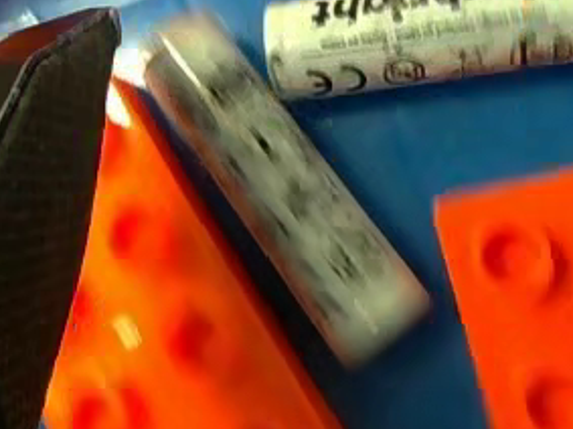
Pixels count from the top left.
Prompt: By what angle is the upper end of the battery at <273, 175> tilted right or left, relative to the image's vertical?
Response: left by 36 degrees

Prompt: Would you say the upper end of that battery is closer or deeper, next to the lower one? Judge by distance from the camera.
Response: deeper

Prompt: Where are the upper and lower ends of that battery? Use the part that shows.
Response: <162, 25> and <394, 339>

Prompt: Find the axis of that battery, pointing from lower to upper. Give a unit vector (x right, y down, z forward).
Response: (-0.59, -0.79, 0.15)

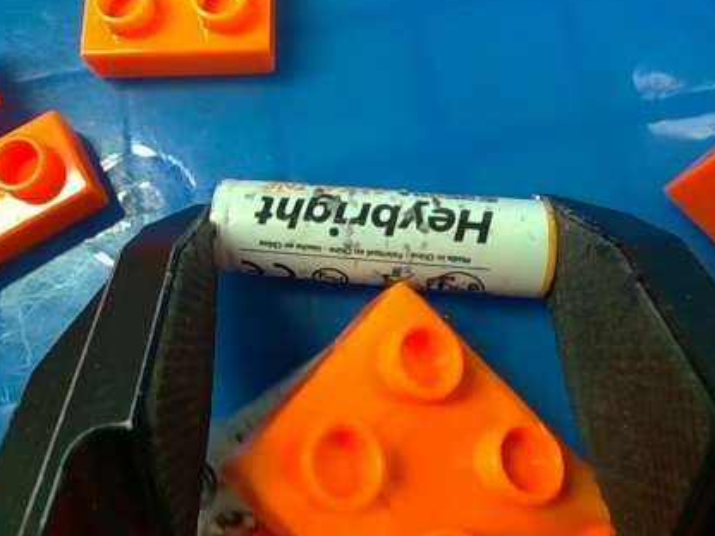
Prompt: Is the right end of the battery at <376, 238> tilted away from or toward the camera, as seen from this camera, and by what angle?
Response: away from the camera by 4 degrees

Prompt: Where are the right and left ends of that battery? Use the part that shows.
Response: <555, 259> and <210, 218>

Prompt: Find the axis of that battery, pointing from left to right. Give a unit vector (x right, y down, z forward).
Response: (0.99, 0.11, 0.05)

